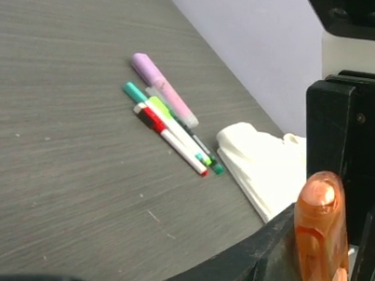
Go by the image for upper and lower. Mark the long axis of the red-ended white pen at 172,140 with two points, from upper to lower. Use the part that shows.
136,105 and 206,174
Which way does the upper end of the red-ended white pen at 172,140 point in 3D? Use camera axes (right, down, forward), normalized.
x=-0.67, y=-0.73, z=0.13
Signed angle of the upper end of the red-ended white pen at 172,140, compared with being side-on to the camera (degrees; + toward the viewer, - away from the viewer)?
-9
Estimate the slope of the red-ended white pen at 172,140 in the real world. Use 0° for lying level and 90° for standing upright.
2 degrees
